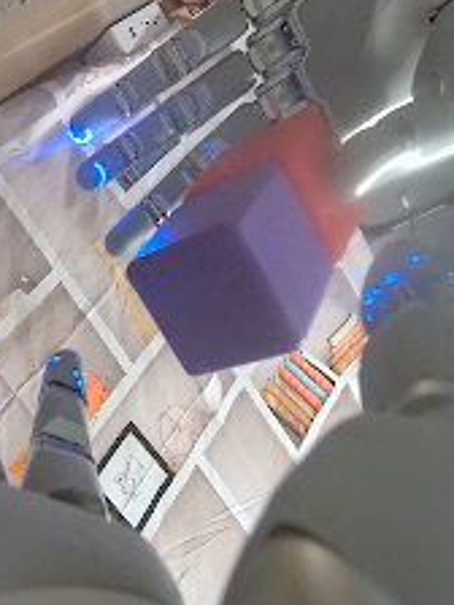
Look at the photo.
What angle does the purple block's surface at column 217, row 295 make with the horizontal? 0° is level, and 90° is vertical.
89 degrees
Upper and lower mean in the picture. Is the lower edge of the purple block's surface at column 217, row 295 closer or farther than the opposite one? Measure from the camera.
farther
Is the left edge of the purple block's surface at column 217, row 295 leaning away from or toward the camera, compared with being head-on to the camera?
away
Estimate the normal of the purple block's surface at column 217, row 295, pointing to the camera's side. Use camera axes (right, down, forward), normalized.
(-0.28, 0.47, -0.84)
